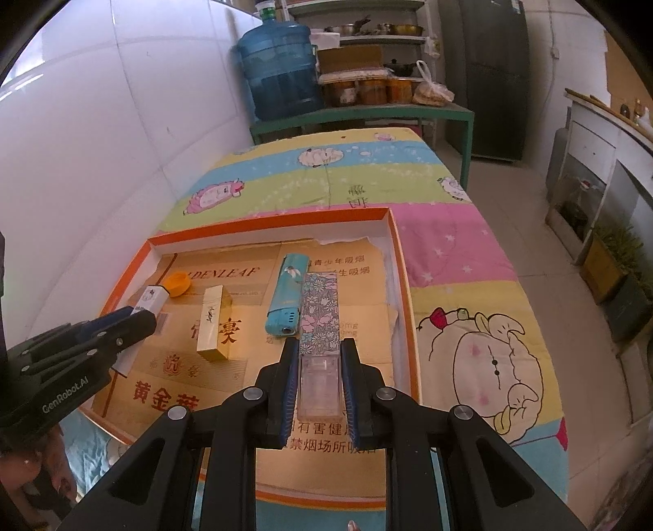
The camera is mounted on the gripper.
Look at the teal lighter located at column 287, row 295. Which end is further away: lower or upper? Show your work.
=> Ends: upper column 295, row 252; lower column 279, row 338
Axis, lower to upper (right, down, forward): [0.04, -0.68, 0.73]
Result: upper
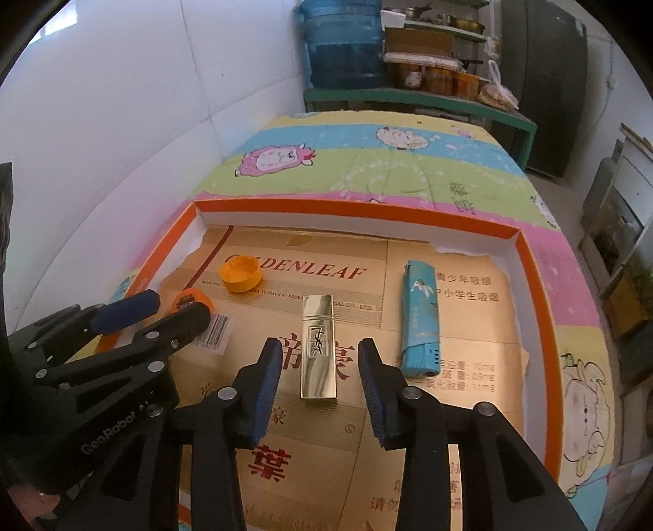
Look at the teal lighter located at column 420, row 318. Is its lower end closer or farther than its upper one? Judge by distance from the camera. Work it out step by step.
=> Ends: lower column 418, row 377; upper column 419, row 259
Axis, upper to lower (right, down, forward): [-0.21, 0.71, -0.67]
Result: closer
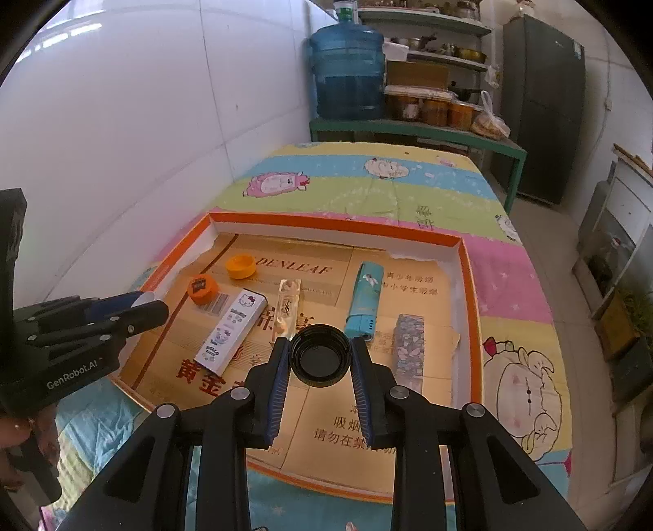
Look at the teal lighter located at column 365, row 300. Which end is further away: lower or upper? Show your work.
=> Ends: upper column 372, row 262; lower column 357, row 339
Axis, lower to upper (right, down, forward): [0.25, -0.63, 0.73]
Result: upper
